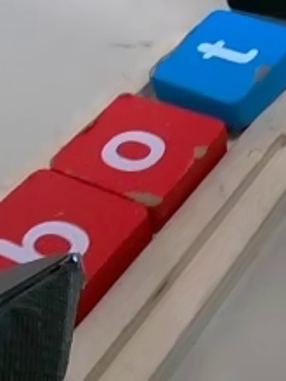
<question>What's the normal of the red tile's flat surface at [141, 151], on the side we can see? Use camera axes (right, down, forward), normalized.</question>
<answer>x=-0.11, y=-0.69, z=-0.71</answer>
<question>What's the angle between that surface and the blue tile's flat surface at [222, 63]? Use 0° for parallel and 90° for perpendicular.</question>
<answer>5°.</answer>
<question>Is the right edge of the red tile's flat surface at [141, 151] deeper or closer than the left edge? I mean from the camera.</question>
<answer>Closer.</answer>
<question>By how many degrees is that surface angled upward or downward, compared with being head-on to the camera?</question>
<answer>48° upward.</answer>
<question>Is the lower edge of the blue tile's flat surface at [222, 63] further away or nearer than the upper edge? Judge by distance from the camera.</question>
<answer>Nearer.</answer>
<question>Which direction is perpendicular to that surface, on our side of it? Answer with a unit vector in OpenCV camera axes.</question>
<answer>x=-0.18, y=-0.66, z=-0.73</answer>
